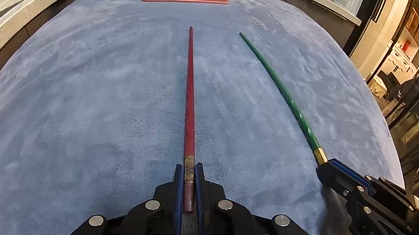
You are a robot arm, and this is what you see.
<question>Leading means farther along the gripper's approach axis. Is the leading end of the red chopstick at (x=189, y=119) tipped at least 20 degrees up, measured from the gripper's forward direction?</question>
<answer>yes</answer>
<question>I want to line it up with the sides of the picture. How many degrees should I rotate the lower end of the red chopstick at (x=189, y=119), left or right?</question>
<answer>turn it right by 1 degree</answer>
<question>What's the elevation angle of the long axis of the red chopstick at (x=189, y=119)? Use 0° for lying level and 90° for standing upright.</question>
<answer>1 degree</answer>
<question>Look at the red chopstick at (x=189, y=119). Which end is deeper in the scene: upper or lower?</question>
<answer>upper</answer>
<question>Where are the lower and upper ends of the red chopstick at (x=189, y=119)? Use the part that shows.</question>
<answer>(x=188, y=212) and (x=190, y=26)</answer>
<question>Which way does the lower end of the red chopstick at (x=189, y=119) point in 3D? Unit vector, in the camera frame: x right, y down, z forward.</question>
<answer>[0.05, 0.80, -0.59]</answer>
